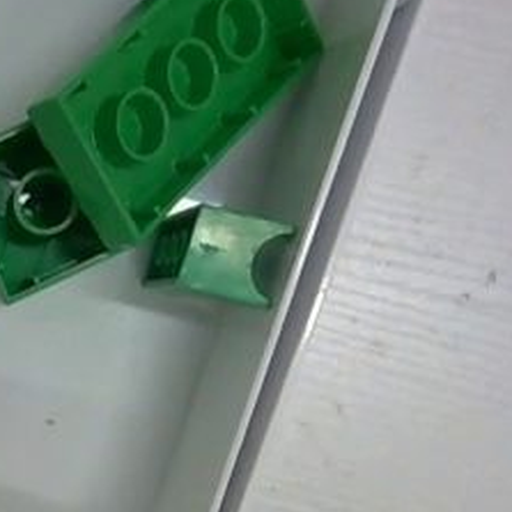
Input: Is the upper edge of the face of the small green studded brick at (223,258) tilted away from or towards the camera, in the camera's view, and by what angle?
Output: 0°
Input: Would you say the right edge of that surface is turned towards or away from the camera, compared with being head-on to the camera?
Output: Away
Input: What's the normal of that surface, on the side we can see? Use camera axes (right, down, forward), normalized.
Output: (0.28, 0.00, -0.96)
